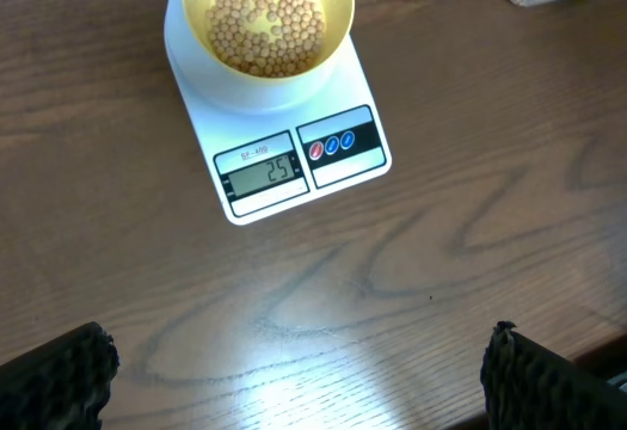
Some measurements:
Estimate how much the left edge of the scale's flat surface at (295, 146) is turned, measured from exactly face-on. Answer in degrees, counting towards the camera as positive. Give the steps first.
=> Normal (right, down, forward): x=0.18, y=0.06, z=-0.98
Result: 8
